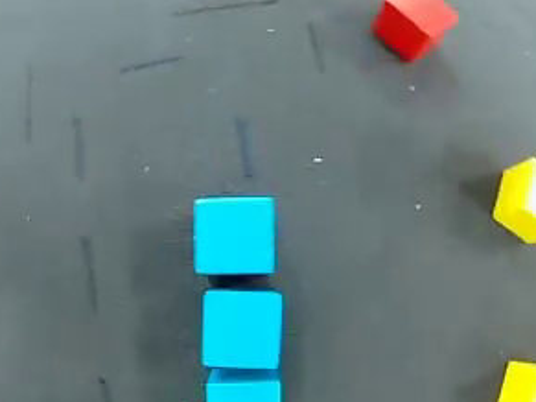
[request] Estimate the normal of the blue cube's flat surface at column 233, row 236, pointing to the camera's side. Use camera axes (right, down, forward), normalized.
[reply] x=0.03, y=-0.23, z=-0.97
